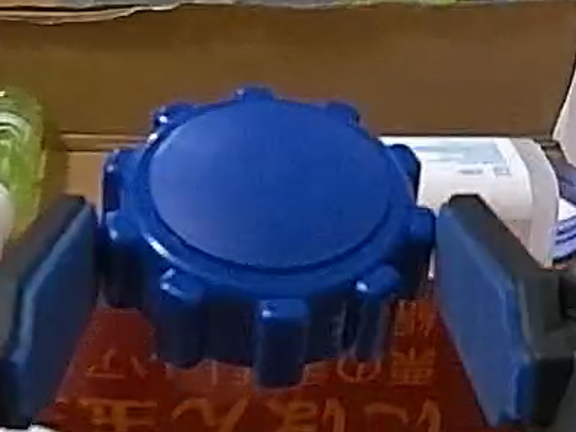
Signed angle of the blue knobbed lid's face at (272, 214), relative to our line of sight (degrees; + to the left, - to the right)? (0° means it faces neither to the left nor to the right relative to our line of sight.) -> -8
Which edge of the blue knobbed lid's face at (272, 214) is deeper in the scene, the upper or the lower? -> The upper edge.
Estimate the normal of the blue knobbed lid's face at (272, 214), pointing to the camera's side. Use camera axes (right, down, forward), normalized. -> (0.11, -0.62, -0.78)
